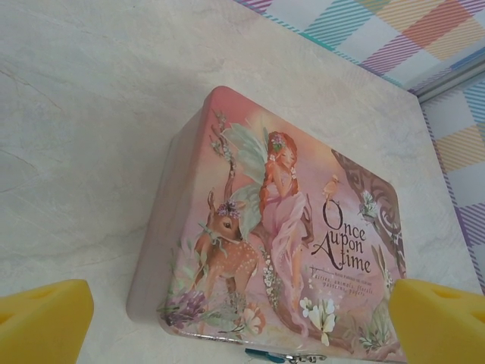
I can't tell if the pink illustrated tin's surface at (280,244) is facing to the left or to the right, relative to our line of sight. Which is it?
Right.
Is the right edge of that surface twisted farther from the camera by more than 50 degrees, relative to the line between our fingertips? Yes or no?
No.
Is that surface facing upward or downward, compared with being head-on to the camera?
Up.
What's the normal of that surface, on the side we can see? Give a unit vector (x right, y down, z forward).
[0.58, -0.31, -0.76]
